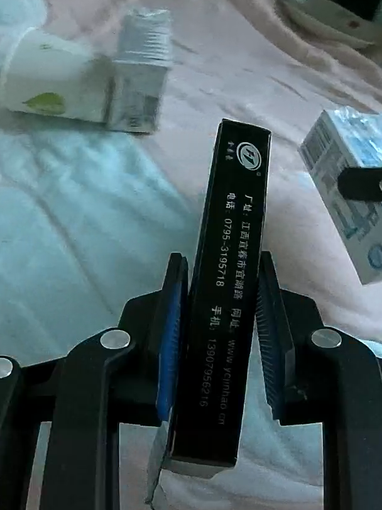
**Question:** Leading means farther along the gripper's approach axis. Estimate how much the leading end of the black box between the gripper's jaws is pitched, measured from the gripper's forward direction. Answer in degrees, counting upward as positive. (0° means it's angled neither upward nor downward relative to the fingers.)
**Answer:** 43

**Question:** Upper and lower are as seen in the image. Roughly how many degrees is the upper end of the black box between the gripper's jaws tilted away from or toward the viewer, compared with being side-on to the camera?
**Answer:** Away by 16 deg.

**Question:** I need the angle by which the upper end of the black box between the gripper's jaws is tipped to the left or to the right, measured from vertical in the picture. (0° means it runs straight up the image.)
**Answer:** Right by 8 deg.

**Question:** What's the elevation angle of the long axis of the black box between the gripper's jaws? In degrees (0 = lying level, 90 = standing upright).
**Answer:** 14 deg.

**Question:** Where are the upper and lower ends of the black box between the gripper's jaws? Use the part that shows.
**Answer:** (245,121) and (198,468)

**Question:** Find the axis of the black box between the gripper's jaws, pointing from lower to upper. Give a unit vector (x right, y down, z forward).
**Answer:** x=0.16, y=-0.94, z=0.31

